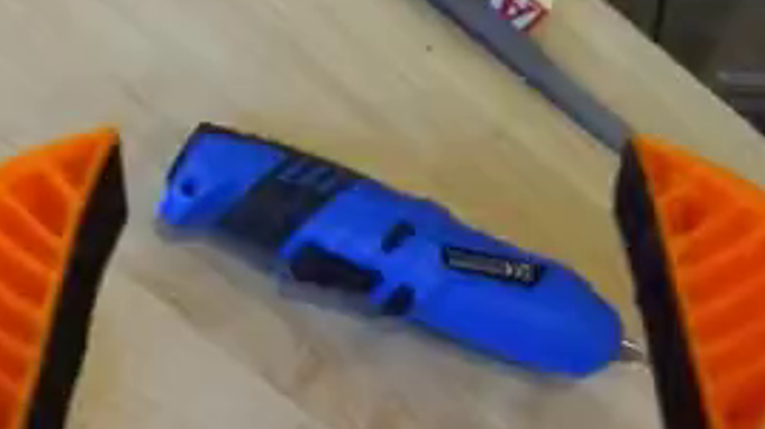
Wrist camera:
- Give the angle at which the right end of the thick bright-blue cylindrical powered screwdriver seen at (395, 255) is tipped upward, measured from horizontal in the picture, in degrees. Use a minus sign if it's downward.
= -23
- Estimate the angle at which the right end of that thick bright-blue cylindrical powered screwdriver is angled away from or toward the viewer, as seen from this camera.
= 19° away.
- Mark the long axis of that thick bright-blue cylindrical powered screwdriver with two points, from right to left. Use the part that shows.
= (626, 353) and (174, 160)
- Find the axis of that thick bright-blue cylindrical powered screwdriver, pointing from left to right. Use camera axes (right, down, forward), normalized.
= x=0.88, y=0.38, z=0.28
